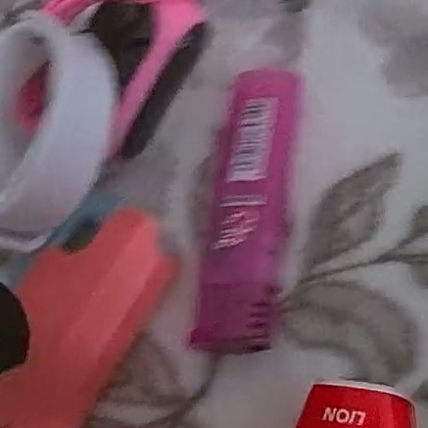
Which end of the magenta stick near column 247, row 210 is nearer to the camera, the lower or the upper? The lower end.
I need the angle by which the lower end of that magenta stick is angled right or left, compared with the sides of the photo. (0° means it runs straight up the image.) 6 degrees left.
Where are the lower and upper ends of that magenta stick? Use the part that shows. column 235, row 356 and column 263, row 66
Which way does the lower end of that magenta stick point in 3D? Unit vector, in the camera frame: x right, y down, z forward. [-0.10, 0.89, -0.45]
